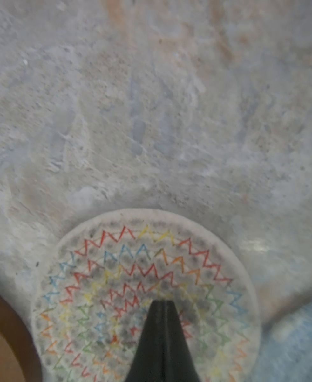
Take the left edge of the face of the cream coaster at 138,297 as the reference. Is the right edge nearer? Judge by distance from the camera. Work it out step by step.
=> Normal (right, down, forward): (-0.15, 0.21, -0.97)
Result: yes
